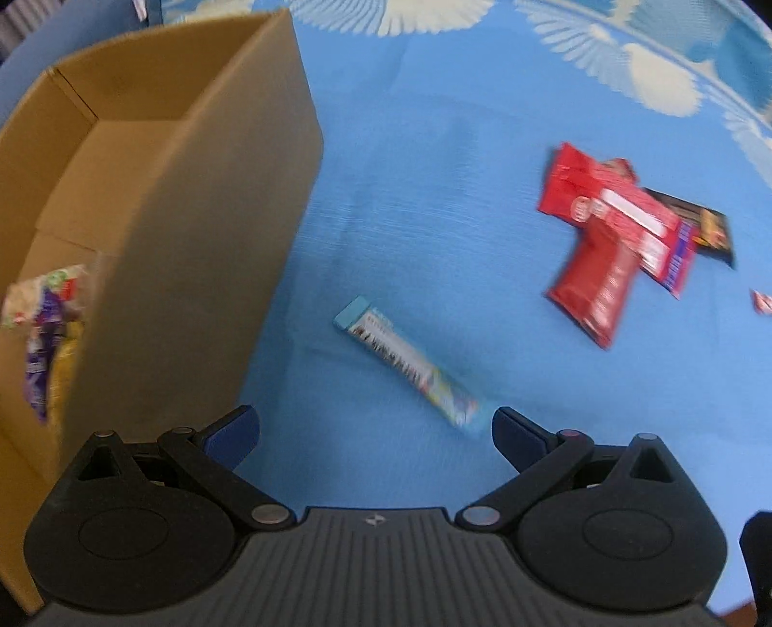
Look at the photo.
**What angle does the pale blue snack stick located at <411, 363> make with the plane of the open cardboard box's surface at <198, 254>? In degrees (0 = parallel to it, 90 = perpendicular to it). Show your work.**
Ends: right <476, 422>; left <345, 304>
Axis, left to right (right, down, forward): [0.73, 0.64, -0.25]
Other normal: [0.96, 0.24, -0.12]
Result: 63 degrees.

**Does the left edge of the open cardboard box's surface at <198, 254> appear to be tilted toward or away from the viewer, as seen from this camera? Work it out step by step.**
Normal (right, down, forward): [0.96, 0.24, -0.12]
Result: Toward.

